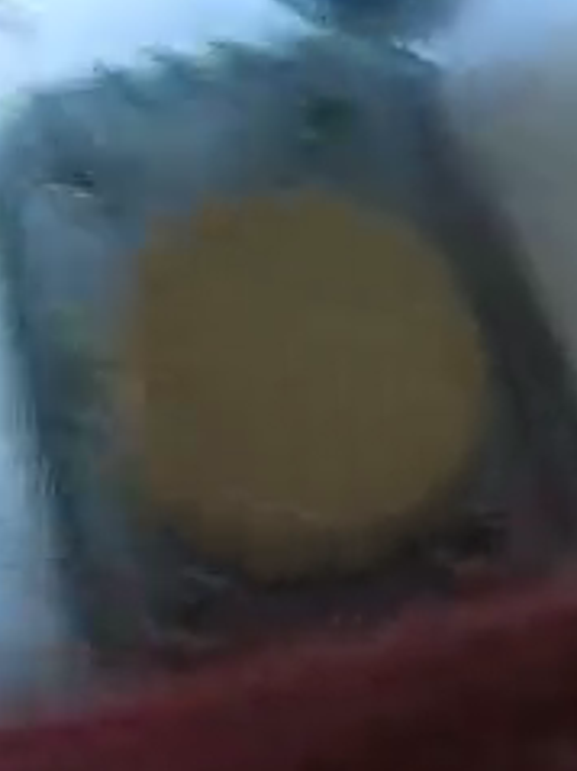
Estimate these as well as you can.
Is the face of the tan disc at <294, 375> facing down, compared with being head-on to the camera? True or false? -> false
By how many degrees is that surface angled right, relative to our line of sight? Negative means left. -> 4
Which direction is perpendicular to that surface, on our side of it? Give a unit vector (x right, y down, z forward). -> x=0.06, y=-0.45, z=-0.89
